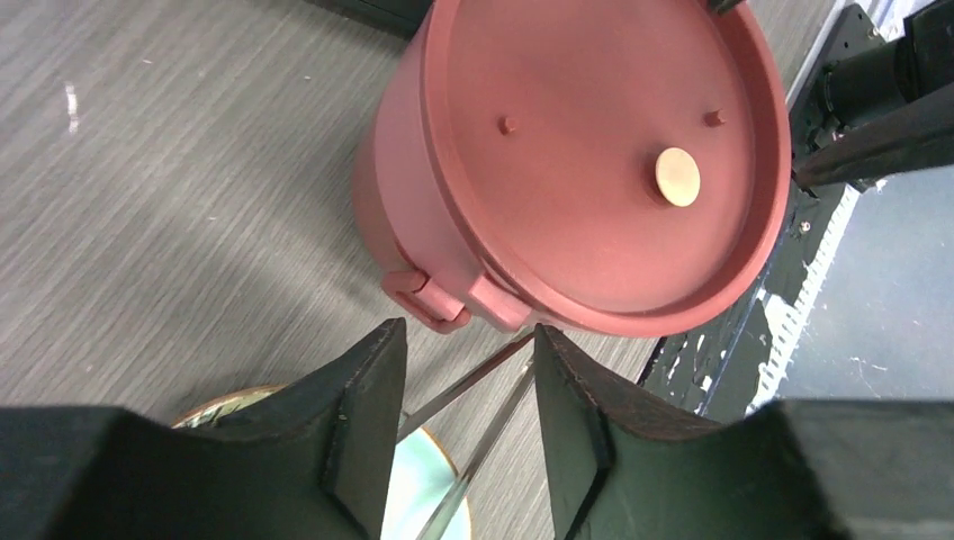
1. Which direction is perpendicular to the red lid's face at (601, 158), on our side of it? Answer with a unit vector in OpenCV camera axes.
(0.38, -0.07, -0.92)
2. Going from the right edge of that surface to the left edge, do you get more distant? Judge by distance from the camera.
No.
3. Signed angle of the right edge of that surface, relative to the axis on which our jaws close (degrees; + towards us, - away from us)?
-22
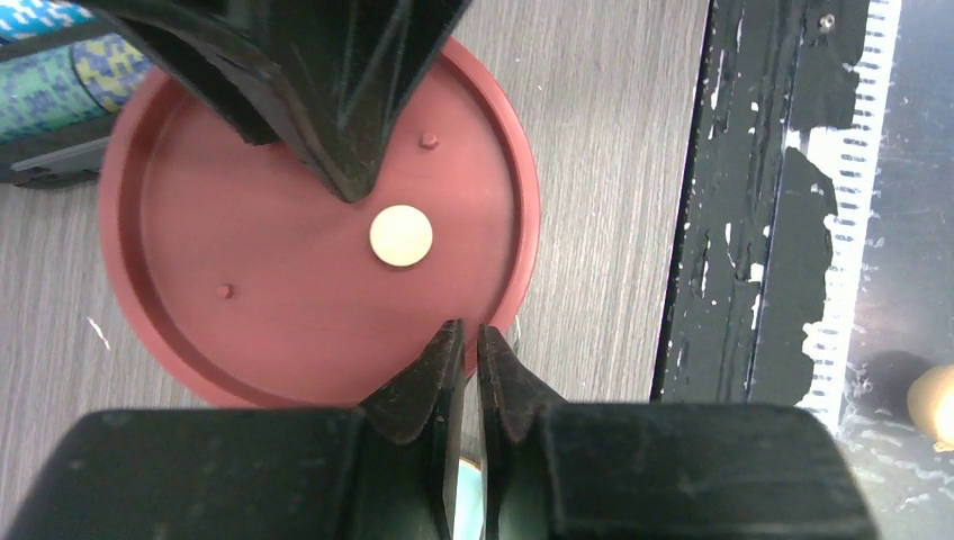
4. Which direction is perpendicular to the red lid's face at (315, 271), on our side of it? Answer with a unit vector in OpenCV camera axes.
(0.01, -0.01, -1.00)
